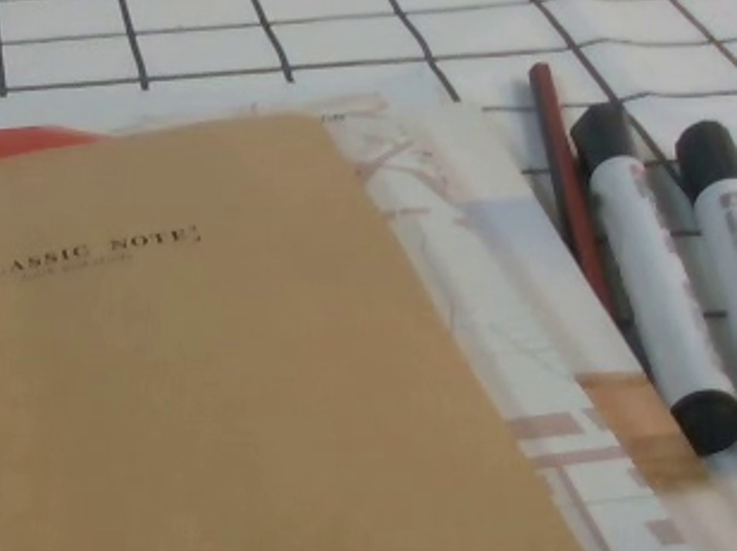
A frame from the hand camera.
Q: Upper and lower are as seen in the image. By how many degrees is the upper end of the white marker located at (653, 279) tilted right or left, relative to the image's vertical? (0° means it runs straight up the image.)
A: Left by 21°.
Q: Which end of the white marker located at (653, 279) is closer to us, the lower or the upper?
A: Lower.
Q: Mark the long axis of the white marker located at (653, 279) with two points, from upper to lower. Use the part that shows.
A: (586, 109) and (720, 450)
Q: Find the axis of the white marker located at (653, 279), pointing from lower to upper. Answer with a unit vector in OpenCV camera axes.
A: [-0.08, -0.54, 0.84]
